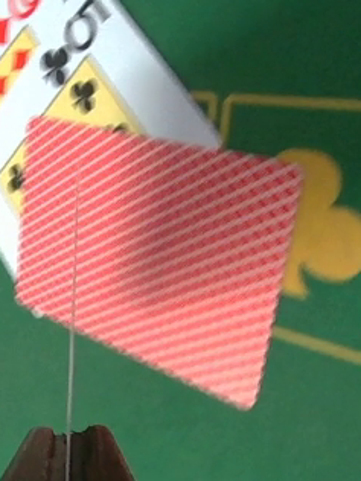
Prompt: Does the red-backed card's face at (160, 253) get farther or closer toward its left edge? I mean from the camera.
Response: farther

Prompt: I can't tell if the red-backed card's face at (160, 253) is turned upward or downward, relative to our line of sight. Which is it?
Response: downward

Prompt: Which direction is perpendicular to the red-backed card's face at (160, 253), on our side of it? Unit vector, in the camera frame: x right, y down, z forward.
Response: (-0.53, 0.16, -0.83)

